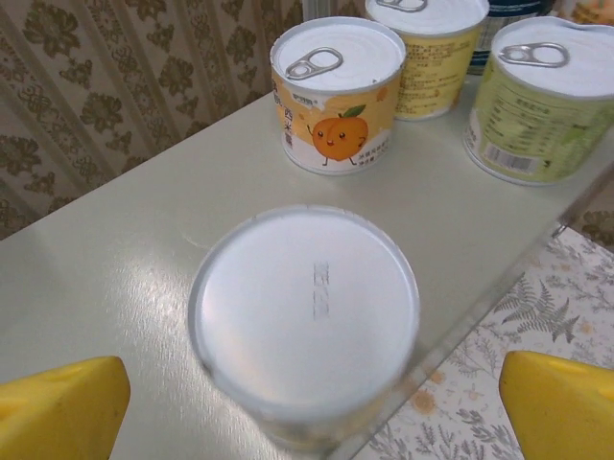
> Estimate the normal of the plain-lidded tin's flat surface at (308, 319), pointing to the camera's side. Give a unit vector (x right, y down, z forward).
x=-0.06, y=-0.57, z=-0.82
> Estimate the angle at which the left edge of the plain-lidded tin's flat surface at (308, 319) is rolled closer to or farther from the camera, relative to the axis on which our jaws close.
farther from the camera by 3 deg
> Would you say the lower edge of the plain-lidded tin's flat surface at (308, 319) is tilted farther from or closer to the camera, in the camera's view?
closer to the camera
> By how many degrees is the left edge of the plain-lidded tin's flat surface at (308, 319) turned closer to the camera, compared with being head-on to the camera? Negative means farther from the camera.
-4
